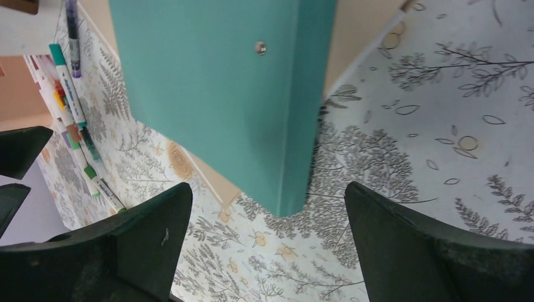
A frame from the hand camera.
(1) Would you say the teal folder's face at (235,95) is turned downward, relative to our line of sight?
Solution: Yep.
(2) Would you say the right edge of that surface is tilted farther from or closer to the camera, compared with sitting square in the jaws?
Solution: Closer.
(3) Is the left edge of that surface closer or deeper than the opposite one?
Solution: Deeper.
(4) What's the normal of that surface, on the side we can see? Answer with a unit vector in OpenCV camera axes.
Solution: x=-0.73, y=0.30, z=-0.62
